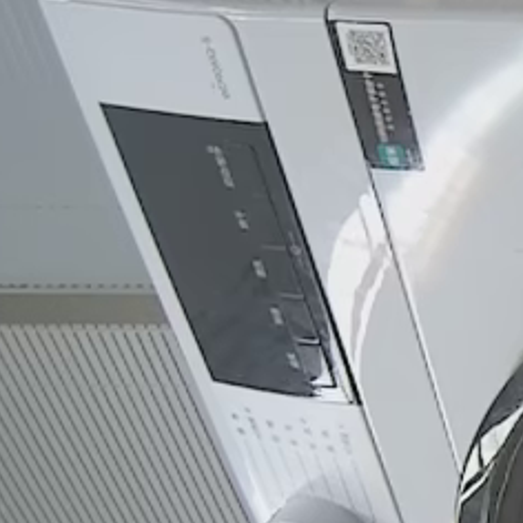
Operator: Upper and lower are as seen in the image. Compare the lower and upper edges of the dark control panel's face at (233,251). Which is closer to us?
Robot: the upper edge
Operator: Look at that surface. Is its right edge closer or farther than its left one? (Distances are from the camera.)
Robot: closer
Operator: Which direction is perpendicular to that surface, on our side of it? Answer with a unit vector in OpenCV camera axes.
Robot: [-0.53, 0.55, -0.65]
